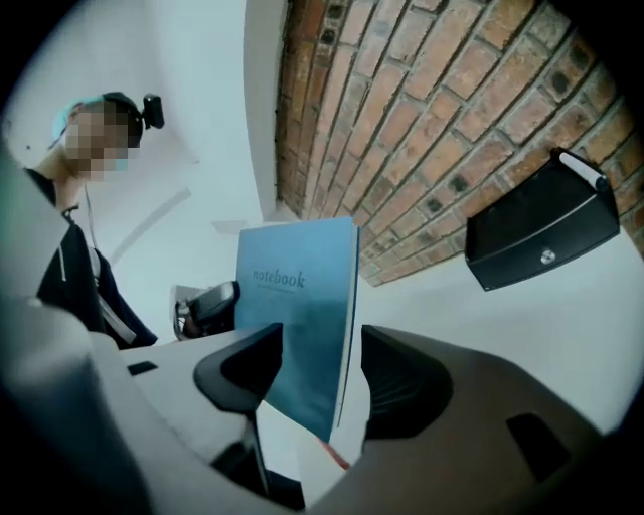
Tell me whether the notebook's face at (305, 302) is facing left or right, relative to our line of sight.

Left.

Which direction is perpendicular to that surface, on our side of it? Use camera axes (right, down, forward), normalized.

[-0.47, -0.09, -0.88]

